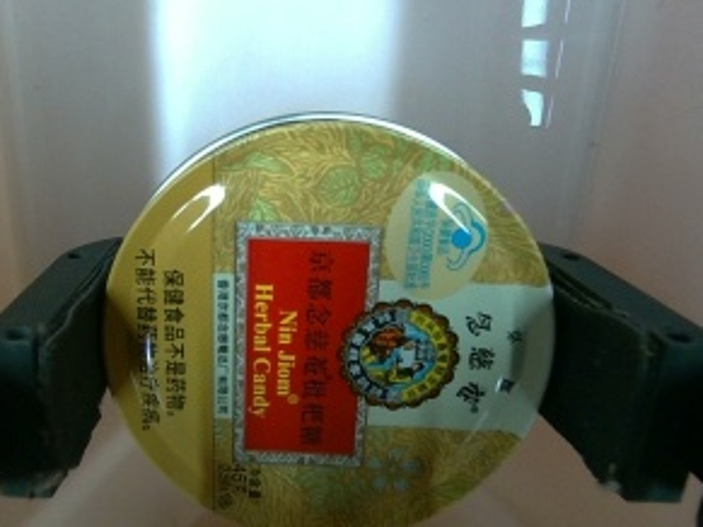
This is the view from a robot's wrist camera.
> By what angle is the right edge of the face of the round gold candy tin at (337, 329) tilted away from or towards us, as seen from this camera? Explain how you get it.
Normal (right, down, forward): [0.13, 0.25, -0.96]
Result: away by 6 degrees
